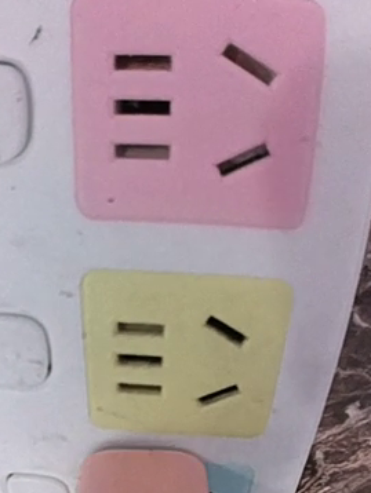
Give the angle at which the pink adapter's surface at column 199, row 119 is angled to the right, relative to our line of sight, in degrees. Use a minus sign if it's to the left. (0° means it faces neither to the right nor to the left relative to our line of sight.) 1
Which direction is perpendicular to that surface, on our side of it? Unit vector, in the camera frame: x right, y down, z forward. x=-0.01, y=0.38, z=-0.93
